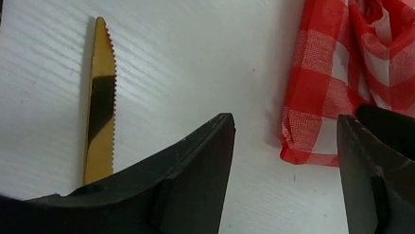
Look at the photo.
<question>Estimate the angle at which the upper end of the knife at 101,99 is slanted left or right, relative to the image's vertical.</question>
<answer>right by 2 degrees</answer>
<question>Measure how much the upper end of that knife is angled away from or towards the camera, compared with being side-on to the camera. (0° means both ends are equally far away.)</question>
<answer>towards by 4 degrees</answer>
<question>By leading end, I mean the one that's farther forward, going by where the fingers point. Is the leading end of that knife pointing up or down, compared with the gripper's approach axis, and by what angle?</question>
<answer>up by 39 degrees</answer>
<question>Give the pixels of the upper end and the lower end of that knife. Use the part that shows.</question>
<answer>104,17 and 99,183</answer>
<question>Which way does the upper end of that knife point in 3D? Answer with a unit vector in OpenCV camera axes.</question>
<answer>[0.02, -0.99, -0.11]</answer>
